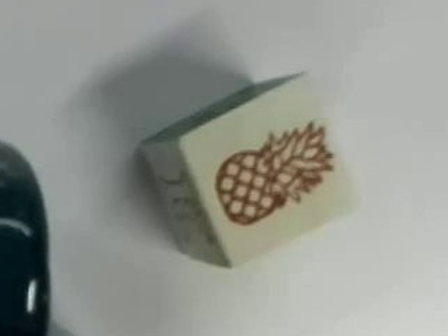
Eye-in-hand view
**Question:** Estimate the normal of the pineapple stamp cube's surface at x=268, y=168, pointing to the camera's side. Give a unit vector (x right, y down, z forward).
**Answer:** (0.27, 0.04, -0.96)

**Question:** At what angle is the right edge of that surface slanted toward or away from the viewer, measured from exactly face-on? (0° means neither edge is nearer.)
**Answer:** 18° away from the viewer.

